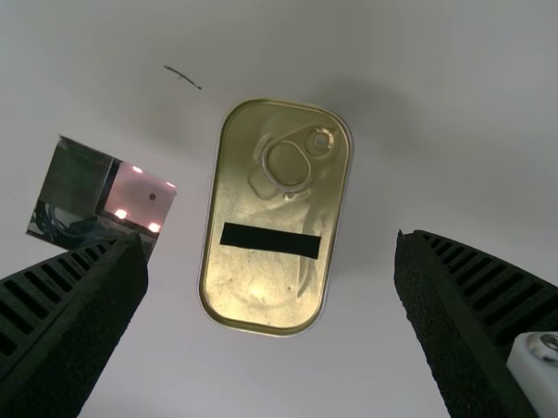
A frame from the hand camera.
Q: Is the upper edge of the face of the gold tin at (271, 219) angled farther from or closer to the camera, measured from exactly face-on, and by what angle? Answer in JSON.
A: {"direction": "closer", "degrees": 5}
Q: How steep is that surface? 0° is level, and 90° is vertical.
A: 2°
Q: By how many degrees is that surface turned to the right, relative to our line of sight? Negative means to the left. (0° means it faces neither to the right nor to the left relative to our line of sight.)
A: -4
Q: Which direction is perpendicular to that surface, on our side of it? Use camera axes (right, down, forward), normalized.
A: x=-0.05, y=0.07, z=-1.00
